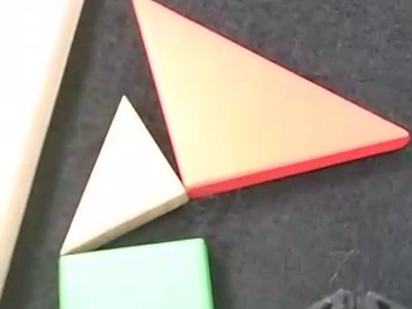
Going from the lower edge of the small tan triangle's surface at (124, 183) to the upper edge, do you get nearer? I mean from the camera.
No.
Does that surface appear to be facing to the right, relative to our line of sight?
No.
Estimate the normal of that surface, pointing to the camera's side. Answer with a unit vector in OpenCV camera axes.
x=-0.07, y=-0.43, z=-0.90
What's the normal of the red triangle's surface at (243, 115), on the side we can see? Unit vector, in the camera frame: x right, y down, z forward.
x=-0.10, y=-0.41, z=-0.90
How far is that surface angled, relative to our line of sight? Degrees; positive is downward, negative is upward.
-28
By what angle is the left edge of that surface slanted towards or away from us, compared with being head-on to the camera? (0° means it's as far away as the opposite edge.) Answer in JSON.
{"direction": "away", "degrees": 3}
